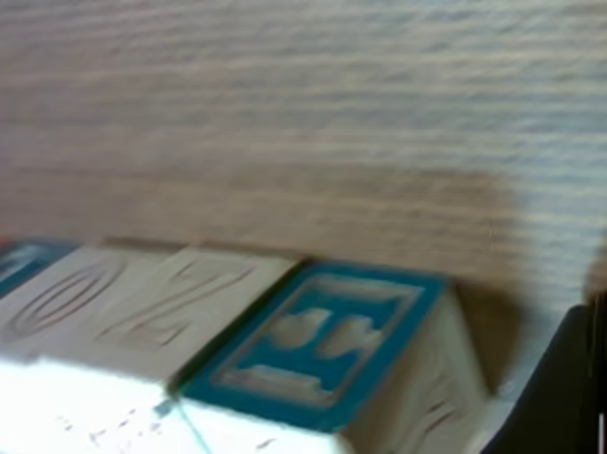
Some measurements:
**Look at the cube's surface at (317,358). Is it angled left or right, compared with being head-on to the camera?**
left

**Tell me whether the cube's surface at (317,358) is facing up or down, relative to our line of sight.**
up

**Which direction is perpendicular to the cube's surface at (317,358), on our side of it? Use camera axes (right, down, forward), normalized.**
x=-0.34, y=-0.79, z=-0.50

